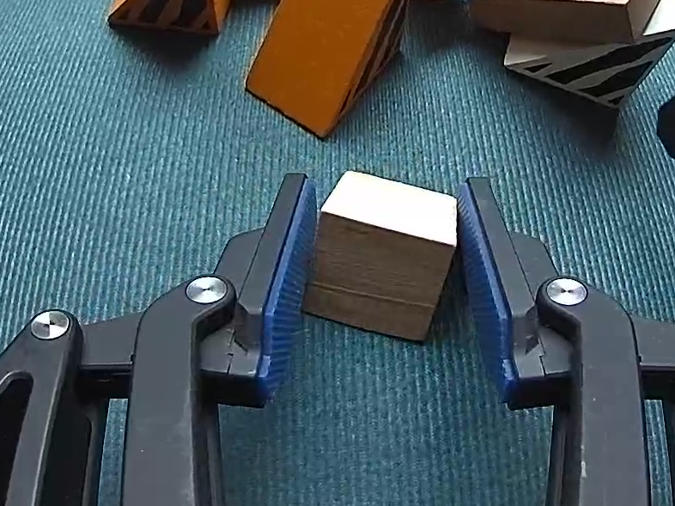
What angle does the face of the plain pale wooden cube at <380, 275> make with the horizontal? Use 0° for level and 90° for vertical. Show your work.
Normal (right, down, forward): (-0.23, 0.49, -0.84)
Up: (0.02, -0.31, -0.95)
Result: 50°
